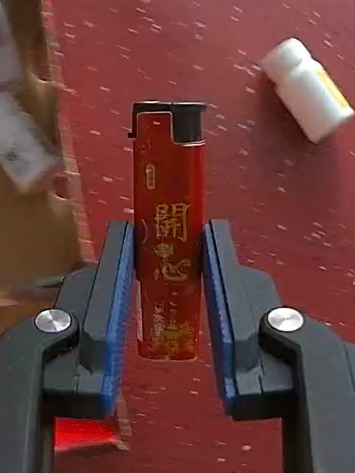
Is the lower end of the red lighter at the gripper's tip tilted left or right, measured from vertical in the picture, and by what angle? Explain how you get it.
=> Ends: lower (x=173, y=361); upper (x=166, y=101)
Result: 1° right
